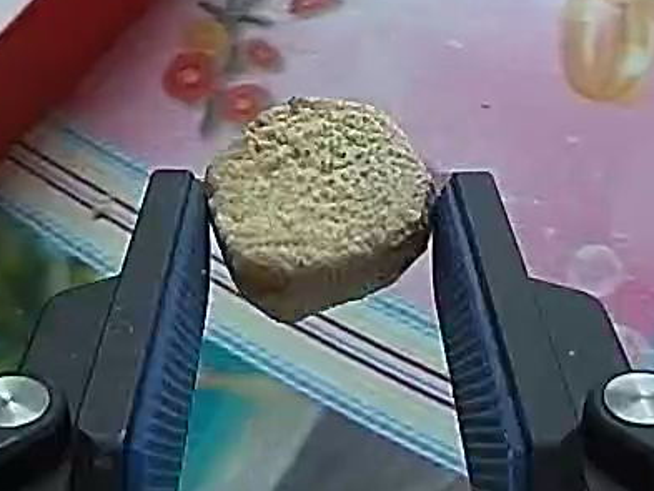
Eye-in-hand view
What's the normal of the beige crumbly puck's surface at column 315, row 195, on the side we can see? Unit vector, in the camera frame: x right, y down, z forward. (-0.01, -0.46, -0.89)
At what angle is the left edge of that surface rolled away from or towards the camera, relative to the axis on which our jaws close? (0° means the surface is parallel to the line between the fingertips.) Away by 2°
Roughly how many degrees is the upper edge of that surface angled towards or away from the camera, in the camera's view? Away by 30°
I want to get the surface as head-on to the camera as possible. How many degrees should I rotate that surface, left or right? Turn it right by 1°
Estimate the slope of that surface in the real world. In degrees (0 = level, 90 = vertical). 7°
